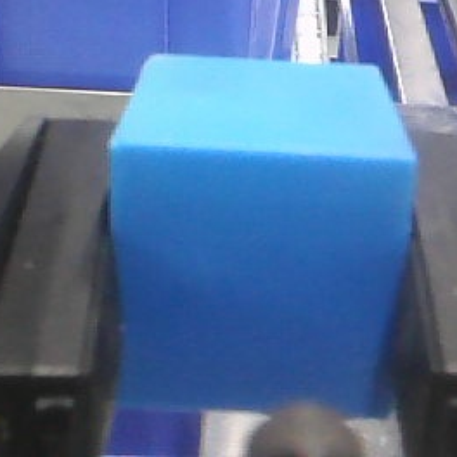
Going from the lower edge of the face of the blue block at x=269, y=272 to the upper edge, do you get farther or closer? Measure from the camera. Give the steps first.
Normal (right, down, forward): (-0.04, 0.68, -0.73)
Result: closer
